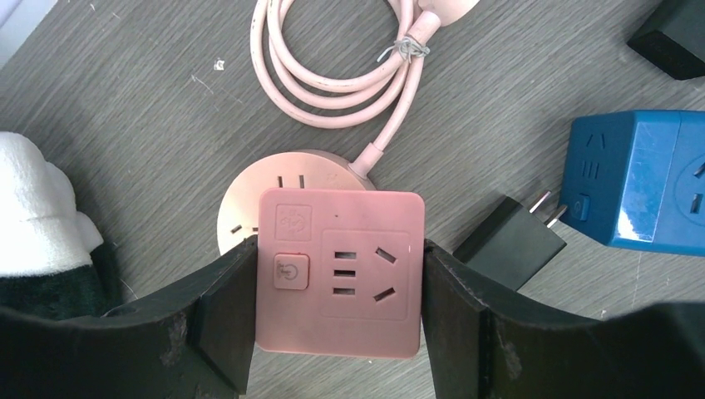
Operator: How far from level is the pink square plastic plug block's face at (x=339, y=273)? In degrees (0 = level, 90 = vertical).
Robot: 13 degrees
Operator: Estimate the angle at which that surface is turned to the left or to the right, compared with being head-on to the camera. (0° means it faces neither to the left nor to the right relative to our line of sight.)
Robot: Left by 5 degrees
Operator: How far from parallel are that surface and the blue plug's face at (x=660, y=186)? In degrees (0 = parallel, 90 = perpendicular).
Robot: 15 degrees
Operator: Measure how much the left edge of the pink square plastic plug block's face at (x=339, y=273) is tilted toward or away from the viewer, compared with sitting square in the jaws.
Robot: Away by 4 degrees
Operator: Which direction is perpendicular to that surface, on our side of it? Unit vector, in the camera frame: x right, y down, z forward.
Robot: x=-0.06, y=-0.05, z=-1.00
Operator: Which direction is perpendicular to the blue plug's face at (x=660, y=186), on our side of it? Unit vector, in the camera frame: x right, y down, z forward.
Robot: x=-0.18, y=0.17, z=-0.97
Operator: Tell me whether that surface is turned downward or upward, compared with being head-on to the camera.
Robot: Down
